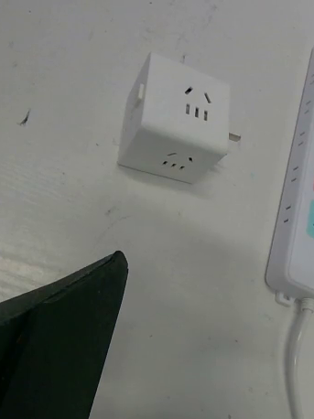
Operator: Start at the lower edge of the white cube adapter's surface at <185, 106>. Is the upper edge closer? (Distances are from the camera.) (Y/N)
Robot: N
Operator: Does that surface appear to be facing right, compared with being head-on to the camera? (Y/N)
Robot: Y
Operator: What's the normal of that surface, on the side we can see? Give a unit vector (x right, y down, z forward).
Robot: x=0.29, y=-0.30, z=-0.91
